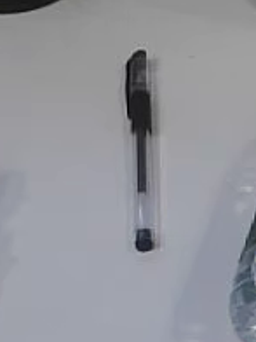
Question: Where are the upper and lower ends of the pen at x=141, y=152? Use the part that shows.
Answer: x=136, y=49 and x=145, y=252

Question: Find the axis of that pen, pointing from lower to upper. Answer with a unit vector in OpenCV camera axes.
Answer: [-0.01, -0.75, 0.66]

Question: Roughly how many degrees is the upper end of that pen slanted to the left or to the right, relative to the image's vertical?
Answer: 3° left.

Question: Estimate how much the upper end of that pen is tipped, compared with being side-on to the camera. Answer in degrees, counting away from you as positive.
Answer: 43

